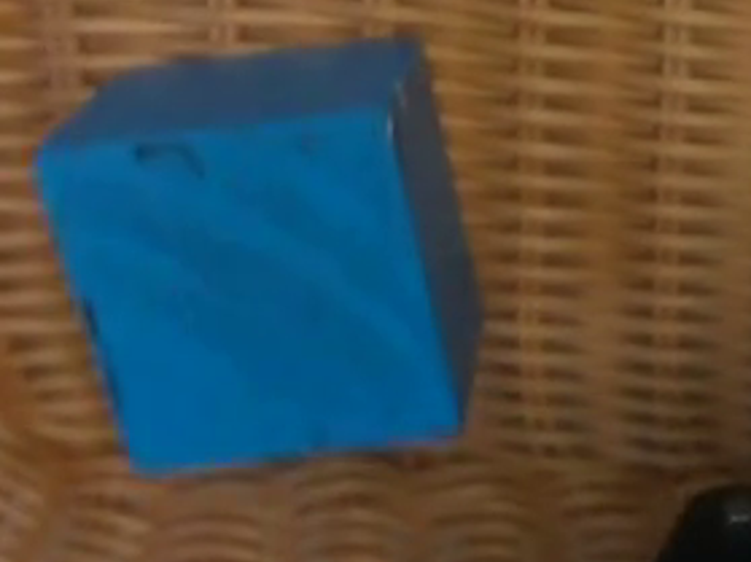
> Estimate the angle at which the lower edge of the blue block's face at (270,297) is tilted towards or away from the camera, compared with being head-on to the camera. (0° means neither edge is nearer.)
away by 19°
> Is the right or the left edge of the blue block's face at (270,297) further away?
left
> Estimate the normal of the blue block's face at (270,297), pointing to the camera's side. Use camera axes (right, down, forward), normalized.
(-0.13, 0.30, -0.94)
